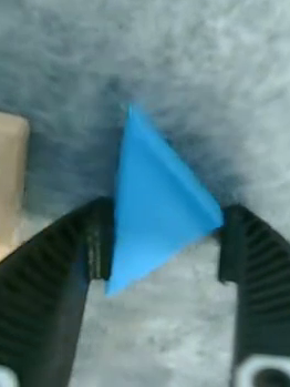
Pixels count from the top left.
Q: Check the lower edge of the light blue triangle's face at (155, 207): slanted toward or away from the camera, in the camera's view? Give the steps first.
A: Normal (right, down, forward): (0.03, 0.46, -0.89)
Result: Away
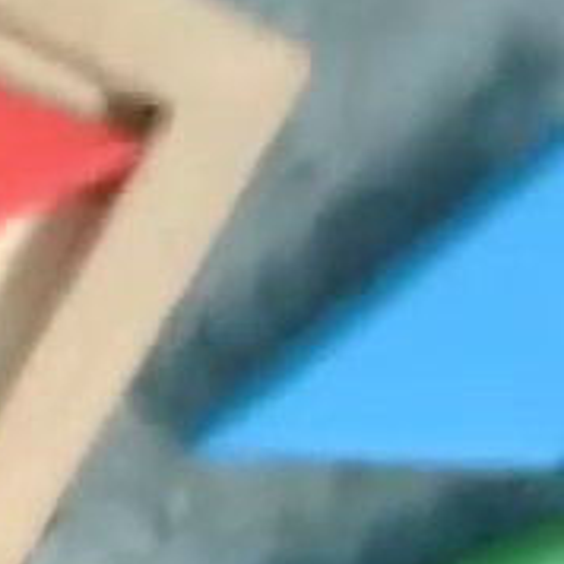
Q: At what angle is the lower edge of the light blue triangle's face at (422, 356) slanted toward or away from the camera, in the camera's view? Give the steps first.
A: Normal (right, down, forward): (0.34, 0.05, -0.94)
Result: Away by 6°
